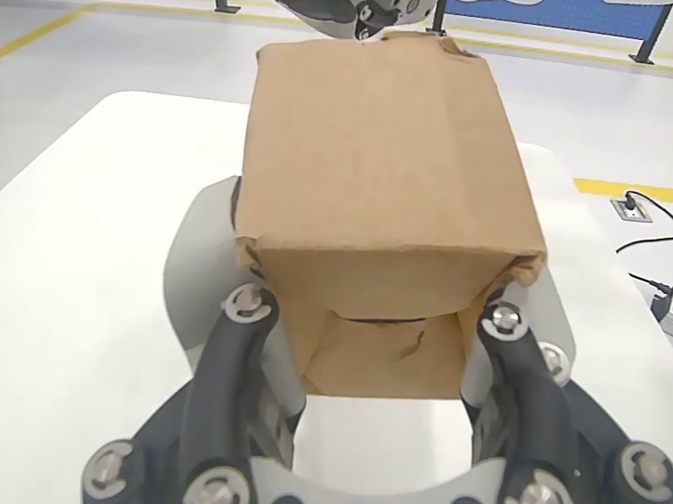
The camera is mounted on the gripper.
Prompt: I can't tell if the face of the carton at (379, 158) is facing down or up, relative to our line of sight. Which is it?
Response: Up

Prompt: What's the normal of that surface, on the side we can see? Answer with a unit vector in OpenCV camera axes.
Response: (-0.04, -0.47, -0.88)

